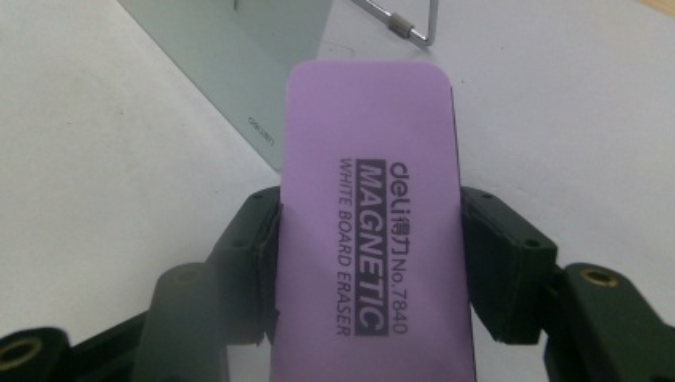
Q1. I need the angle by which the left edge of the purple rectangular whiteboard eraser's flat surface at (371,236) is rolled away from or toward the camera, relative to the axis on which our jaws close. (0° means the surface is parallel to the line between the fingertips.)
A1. Away from the camera by 2 deg

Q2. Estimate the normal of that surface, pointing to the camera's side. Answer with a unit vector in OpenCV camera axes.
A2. (-0.03, -0.22, -0.98)

